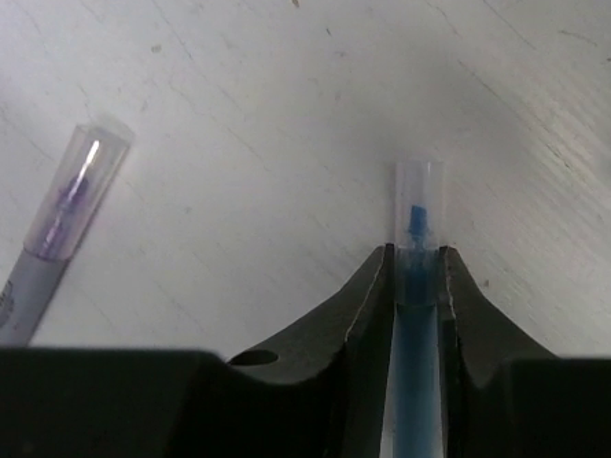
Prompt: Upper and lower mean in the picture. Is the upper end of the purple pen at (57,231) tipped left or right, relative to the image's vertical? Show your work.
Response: Ends: upper (107,128); lower (2,345)
Result: right

